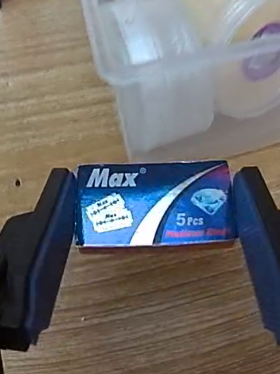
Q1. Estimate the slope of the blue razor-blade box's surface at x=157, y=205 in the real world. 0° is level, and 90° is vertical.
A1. 10 degrees

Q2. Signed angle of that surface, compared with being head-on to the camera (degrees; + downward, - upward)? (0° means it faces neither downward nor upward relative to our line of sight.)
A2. -16

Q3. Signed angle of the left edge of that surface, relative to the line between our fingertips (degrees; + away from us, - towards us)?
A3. 0

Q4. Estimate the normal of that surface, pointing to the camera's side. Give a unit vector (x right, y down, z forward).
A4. x=-0.02, y=-0.32, z=-0.95

